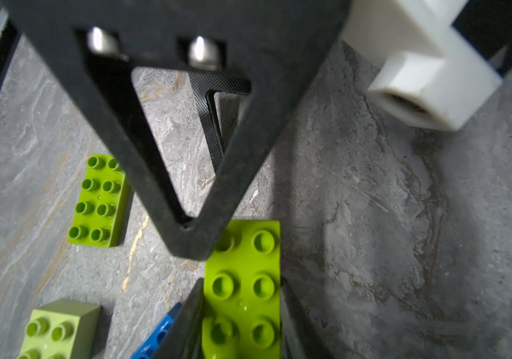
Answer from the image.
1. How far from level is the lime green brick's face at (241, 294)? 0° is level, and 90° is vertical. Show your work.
Normal (right, down, forward): [0.06, -0.11, -0.99]
Up: [0.03, -0.20, -0.98]
Result: 5 degrees
